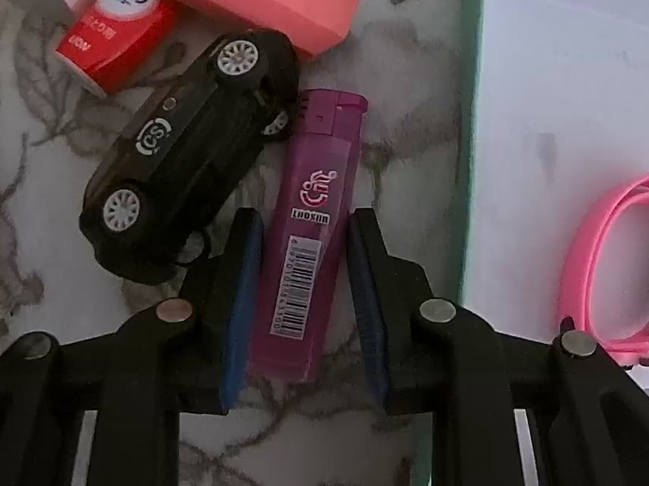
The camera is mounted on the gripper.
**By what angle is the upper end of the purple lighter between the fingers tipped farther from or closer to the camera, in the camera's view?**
4° farther

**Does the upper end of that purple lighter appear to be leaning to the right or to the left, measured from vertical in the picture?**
Right

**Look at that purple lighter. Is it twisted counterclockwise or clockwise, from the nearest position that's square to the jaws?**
CW

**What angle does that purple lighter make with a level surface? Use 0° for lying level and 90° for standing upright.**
0°

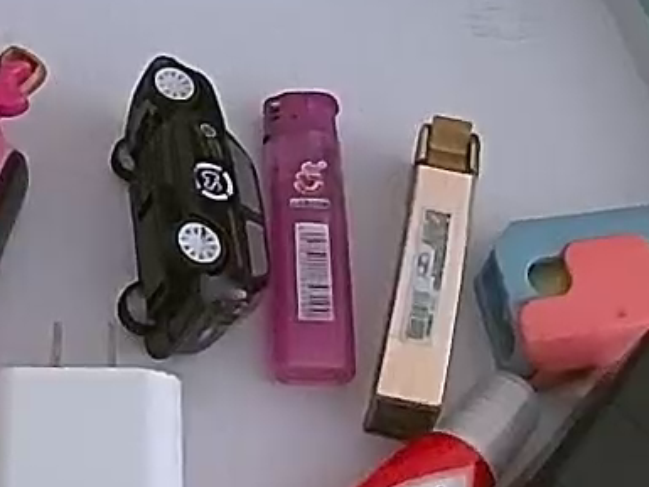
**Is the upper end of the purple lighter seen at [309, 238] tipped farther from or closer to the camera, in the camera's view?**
Farther

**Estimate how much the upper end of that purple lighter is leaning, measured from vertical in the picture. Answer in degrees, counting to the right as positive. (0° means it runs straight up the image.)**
-5

